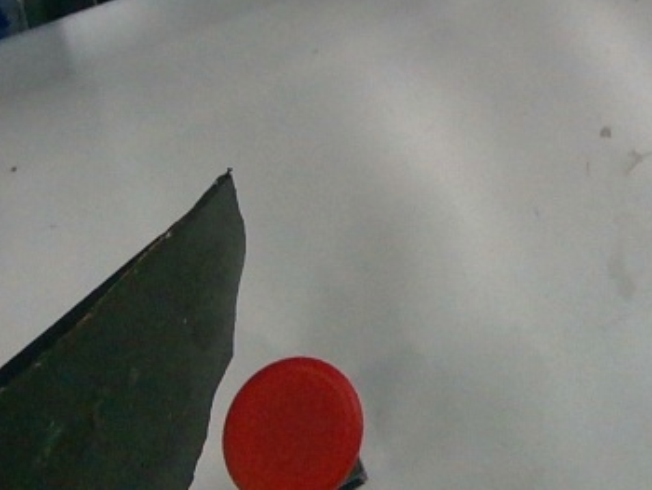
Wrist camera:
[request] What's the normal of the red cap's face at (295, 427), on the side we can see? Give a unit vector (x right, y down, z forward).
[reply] x=-0.07, y=-0.28, z=-0.96
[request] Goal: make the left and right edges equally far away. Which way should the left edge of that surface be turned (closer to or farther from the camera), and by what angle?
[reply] Turn it closer to the camera by 6°.
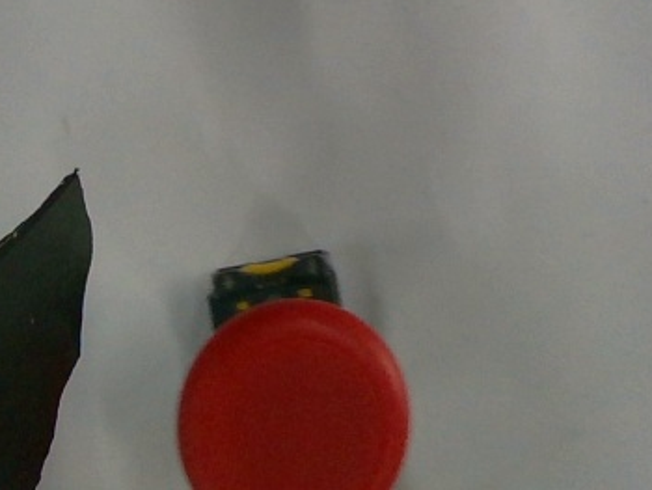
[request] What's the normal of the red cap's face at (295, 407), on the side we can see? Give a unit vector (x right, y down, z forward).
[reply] x=0.07, y=0.10, z=-0.99
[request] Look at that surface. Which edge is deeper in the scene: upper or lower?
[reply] The lower edge.
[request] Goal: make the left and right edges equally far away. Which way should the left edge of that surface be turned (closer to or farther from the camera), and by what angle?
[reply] Turn it farther from the camera by 2°.
